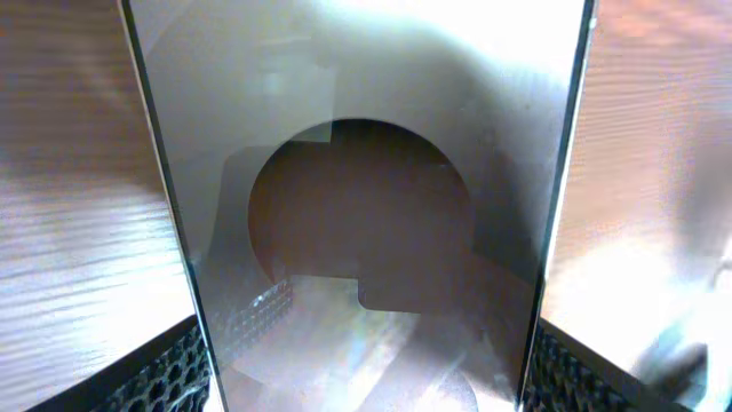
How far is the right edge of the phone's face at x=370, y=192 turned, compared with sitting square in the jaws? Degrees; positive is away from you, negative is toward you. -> -2
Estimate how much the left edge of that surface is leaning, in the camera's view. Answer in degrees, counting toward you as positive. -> -2
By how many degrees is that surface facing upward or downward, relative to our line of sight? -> 19° down
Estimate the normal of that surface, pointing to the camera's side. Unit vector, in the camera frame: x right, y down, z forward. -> (-0.04, 0.35, -0.93)
